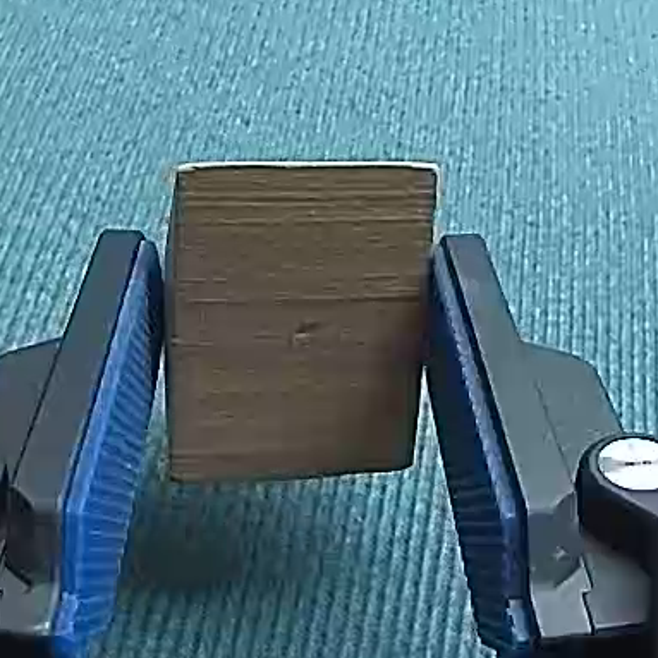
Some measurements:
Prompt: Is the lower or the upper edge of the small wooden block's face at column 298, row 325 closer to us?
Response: Upper.

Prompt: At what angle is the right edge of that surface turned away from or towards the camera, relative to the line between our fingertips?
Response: Away by 5°.

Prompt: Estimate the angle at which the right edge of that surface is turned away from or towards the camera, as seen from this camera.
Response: Away by 7°.

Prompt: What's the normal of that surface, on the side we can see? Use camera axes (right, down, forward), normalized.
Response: [0.14, 0.36, -0.92]

